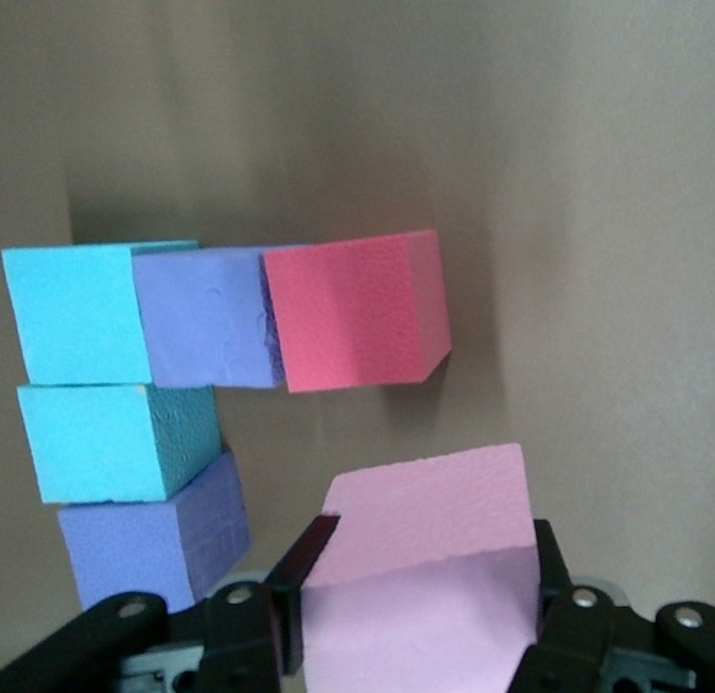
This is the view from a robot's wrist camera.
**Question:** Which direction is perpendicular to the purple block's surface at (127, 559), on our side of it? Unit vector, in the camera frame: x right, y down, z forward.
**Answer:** [-0.32, 0.12, -0.94]

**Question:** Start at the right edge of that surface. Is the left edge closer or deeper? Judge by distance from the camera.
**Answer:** deeper

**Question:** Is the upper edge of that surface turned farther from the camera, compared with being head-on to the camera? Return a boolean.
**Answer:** false

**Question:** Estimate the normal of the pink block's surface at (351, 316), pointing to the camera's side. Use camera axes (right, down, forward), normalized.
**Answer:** [-0.36, 0.21, -0.91]

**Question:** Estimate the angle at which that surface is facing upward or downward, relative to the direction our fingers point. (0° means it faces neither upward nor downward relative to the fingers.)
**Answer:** 8° downward

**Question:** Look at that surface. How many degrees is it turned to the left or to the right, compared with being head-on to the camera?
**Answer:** 22° to the left

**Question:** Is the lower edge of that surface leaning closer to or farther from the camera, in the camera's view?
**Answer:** farther from the camera

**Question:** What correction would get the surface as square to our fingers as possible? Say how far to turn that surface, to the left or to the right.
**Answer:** turn it 11° to the right

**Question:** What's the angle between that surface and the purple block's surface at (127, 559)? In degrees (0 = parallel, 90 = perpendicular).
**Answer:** 6°

